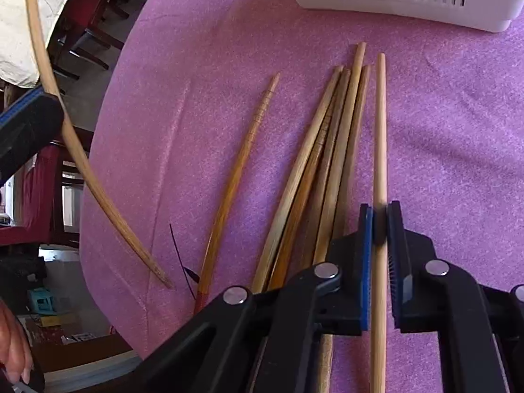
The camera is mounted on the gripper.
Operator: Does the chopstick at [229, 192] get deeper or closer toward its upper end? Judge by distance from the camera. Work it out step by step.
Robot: Ends: upper [278, 72]; lower [197, 315]
Axis, lower to upper (right, down, forward): x=0.35, y=-0.92, z=-0.19
Result: Closer.
